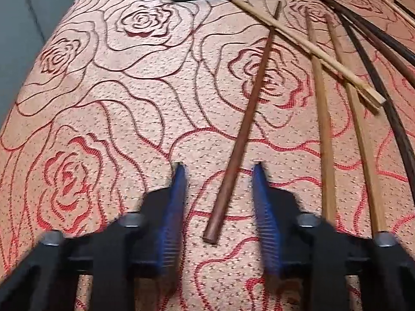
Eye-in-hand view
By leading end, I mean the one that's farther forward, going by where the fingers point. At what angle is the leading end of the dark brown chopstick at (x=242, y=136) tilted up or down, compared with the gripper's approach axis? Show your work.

Ends: upper (x=273, y=28); lower (x=208, y=243)
Axis, lower to upper (right, down, forward): [0.31, -0.80, 0.52]
Fingers: [0.02, -0.44, 0.90]
Result: Up by 31 deg.

